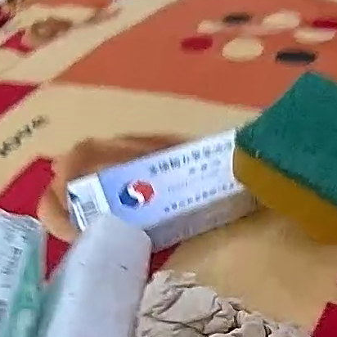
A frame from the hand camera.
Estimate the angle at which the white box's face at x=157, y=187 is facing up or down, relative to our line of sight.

Up by 43°

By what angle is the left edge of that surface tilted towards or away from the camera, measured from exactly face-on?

Away by 9°

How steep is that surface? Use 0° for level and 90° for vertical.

12°

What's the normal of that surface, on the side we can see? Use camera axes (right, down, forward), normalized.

x=-0.10, y=-0.71, z=-0.70

